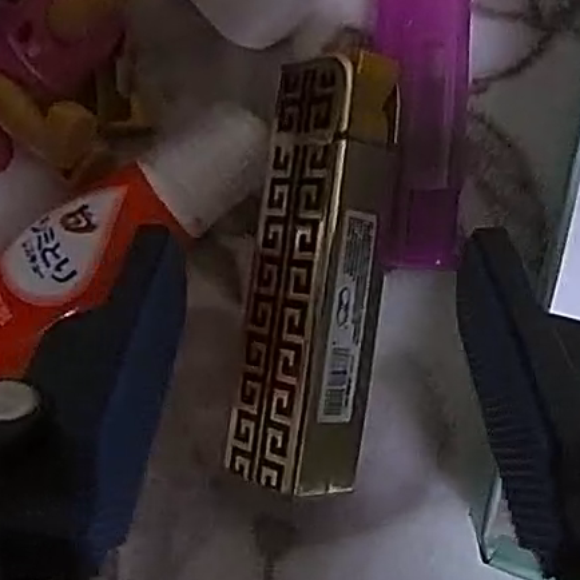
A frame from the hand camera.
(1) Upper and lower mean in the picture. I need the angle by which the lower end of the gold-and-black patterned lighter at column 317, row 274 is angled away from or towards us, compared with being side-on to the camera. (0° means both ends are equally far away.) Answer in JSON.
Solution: {"direction": "none", "degrees": 0}
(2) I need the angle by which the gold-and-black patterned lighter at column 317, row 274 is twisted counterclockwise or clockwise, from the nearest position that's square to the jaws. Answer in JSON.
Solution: {"direction": "CW", "degrees": 8}
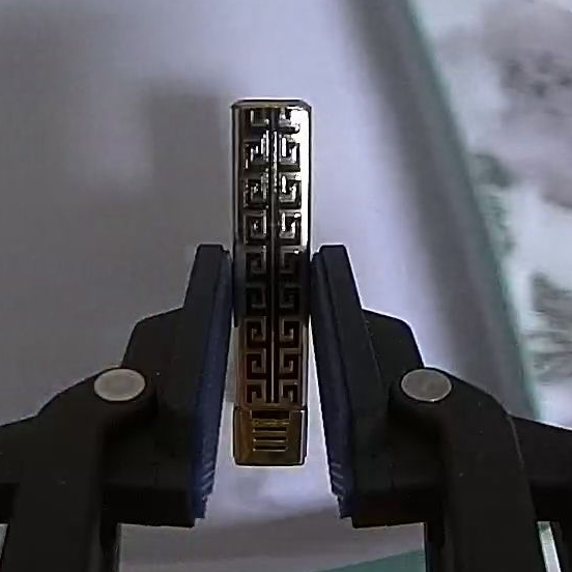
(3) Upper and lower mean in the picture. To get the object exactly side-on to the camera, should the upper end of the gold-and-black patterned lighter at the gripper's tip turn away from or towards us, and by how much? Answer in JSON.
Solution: {"turn": "away", "degrees": 16}
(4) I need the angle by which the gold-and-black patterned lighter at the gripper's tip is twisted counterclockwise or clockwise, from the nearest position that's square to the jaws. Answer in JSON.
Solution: {"direction": "none", "degrees": 0}
